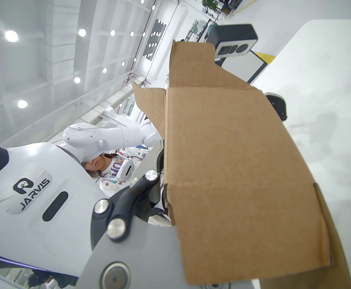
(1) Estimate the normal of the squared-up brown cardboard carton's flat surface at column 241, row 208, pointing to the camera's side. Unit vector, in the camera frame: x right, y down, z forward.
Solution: (0.04, -0.43, -0.90)
